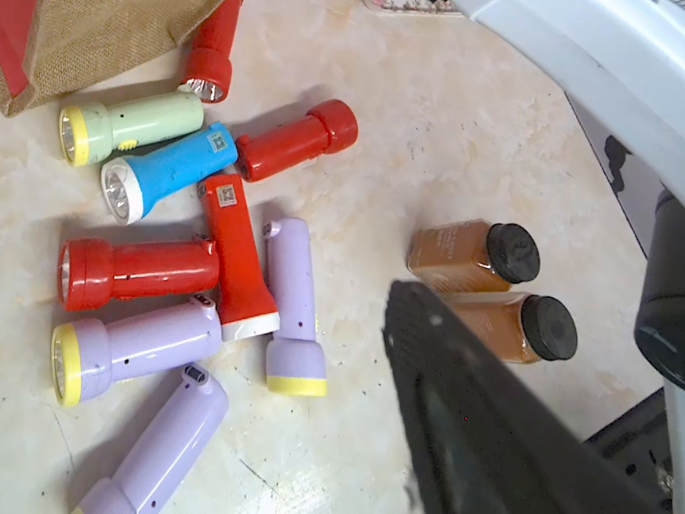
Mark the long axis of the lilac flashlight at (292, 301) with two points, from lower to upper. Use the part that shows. (299, 395) and (286, 218)
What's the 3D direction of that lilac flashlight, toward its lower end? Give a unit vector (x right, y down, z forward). x=0.08, y=0.98, z=-0.18
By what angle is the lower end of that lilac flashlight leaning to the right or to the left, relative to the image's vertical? 4 deg right
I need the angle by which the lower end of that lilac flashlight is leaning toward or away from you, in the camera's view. 7 deg toward
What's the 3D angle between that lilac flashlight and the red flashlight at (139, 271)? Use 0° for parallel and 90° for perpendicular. 81 deg
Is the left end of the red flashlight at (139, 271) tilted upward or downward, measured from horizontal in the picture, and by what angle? 4 deg down
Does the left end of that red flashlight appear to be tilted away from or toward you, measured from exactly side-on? Toward
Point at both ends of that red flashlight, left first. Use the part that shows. (58, 277) and (218, 265)
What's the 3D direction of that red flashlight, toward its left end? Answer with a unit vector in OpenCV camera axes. x=-0.73, y=0.09, z=-0.67
